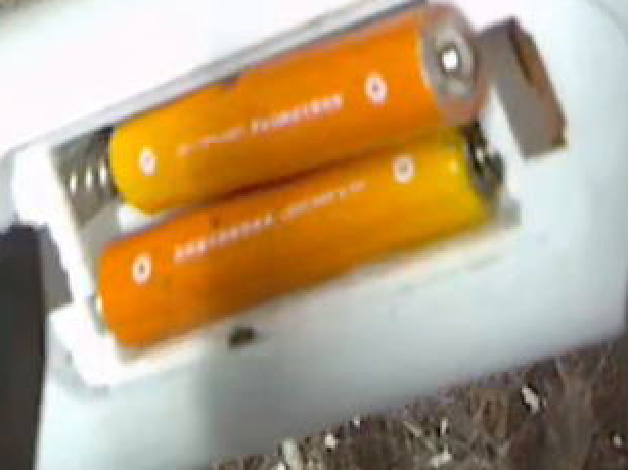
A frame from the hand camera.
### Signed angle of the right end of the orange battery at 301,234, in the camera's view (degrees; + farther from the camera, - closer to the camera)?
-24

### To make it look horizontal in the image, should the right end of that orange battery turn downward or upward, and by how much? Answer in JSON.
{"turn": "down", "degrees": 19}

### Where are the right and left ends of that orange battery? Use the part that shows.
495,166 and 99,304

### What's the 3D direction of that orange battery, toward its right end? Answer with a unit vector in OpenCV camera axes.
[0.88, -0.26, -0.40]

